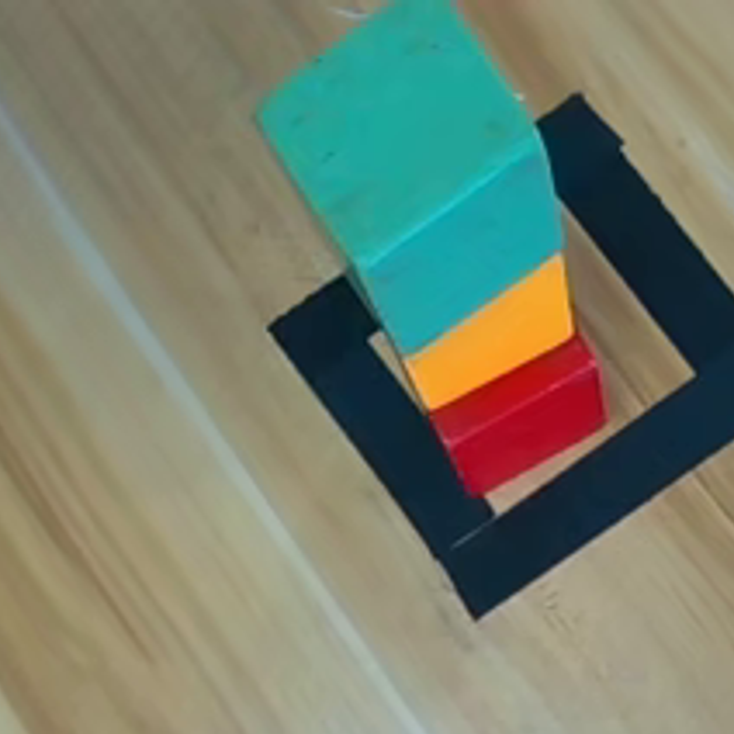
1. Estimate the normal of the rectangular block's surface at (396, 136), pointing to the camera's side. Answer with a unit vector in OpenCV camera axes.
[-0.23, -0.36, -0.90]
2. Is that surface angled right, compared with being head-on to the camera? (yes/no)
no
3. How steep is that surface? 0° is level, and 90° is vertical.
1°
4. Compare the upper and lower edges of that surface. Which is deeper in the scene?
the upper edge
